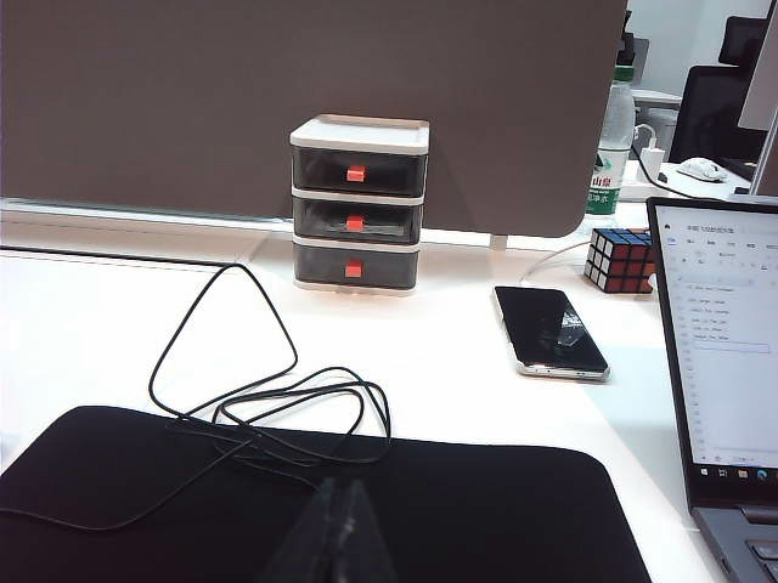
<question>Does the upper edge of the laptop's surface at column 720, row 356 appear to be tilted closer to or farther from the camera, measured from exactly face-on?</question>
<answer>Farther.</answer>
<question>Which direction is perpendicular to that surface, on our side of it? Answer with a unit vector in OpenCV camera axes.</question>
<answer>x=-0.08, y=-0.39, z=-0.92</answer>
